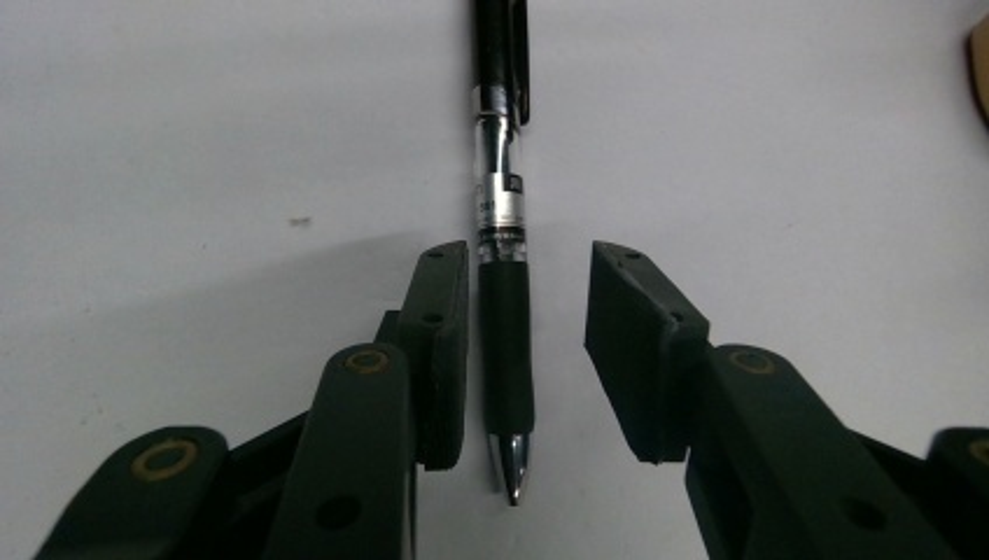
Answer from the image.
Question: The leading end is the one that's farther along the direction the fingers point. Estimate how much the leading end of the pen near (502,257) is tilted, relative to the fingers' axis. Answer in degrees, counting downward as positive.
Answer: -64

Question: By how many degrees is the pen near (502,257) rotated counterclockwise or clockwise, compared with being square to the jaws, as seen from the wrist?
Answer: 2 deg CCW

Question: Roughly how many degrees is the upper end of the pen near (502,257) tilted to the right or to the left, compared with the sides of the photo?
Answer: 2 deg left

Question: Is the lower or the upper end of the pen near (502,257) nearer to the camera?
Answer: lower

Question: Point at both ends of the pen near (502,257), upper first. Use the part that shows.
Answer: (494,0) and (510,505)

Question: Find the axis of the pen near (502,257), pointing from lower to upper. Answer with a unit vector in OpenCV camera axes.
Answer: x=-0.03, y=-0.99, z=0.14

